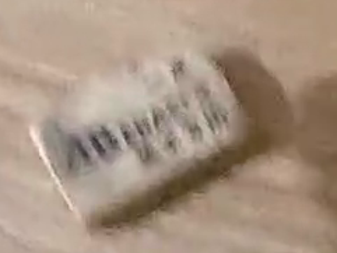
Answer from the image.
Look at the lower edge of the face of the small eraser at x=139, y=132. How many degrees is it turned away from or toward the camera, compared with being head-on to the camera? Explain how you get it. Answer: Normal (right, down, forward): x=0.01, y=-0.33, z=-0.94
Result: 19 deg toward the camera.
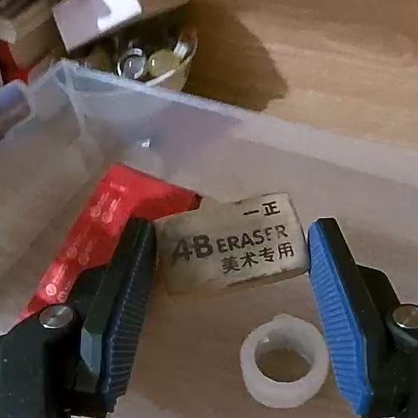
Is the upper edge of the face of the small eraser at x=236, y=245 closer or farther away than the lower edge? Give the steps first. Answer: Normal (right, down, forward): x=0.00, y=-0.43, z=-0.90
Result: Farther away.
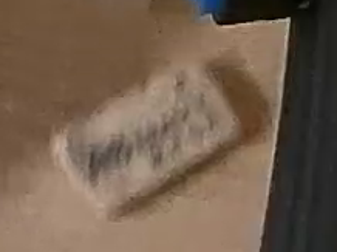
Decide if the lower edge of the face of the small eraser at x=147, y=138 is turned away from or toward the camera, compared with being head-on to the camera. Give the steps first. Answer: Normal (right, down, forward): x=0.14, y=-0.23, z=-0.96
Result: Toward the camera.
